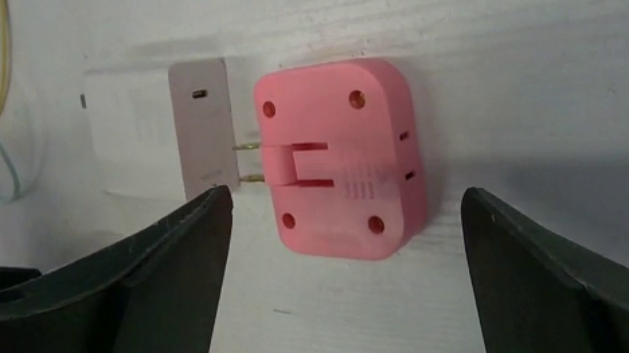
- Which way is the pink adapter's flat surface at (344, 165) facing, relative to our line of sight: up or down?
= Down.
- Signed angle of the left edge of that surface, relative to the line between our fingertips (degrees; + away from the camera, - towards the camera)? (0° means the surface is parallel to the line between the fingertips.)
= 32
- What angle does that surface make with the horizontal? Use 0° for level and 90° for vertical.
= 0 degrees.
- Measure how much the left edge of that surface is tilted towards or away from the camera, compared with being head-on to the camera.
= 34 degrees away.
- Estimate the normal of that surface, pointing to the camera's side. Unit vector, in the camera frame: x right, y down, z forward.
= (-0.59, 0.26, -0.77)
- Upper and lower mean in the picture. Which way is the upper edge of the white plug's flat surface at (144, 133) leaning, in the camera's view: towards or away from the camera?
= Towards.
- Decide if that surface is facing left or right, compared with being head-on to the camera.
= Left.
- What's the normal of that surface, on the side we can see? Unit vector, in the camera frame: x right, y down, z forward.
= (-0.59, 0.25, -0.77)
